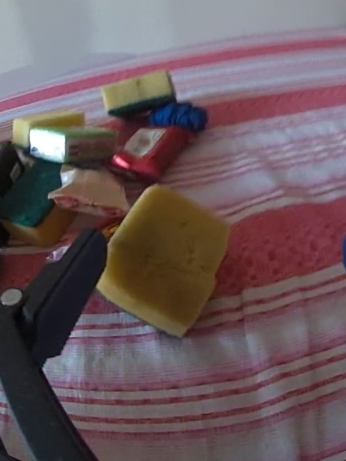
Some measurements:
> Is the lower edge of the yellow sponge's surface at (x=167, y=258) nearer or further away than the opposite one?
nearer
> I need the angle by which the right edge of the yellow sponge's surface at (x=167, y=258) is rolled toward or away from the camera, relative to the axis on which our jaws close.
away from the camera by 22°
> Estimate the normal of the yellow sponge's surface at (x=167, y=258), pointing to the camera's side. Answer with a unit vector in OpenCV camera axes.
(0.25, -0.45, -0.86)
